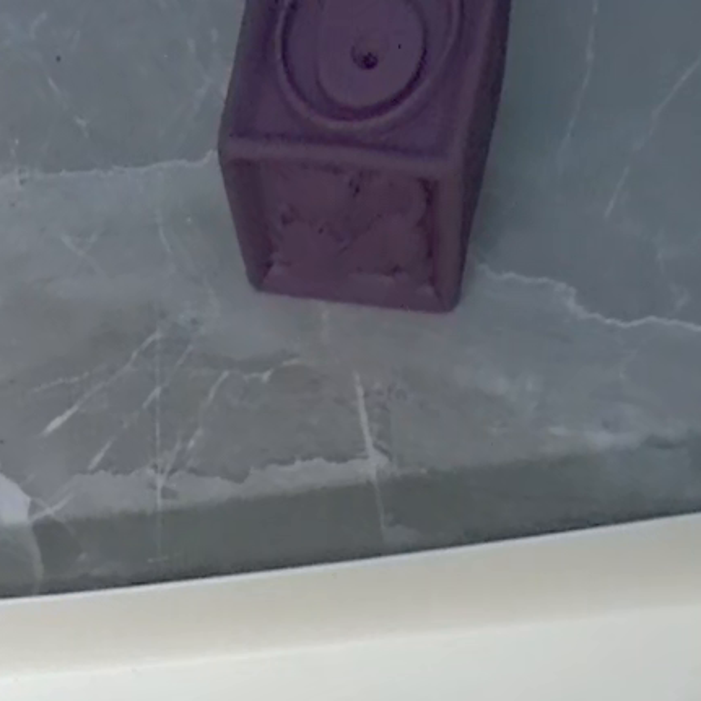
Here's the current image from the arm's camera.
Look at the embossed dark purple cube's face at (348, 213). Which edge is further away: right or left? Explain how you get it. Normal (right, down, forward): [-0.20, 0.88, -0.44]
Result: Left
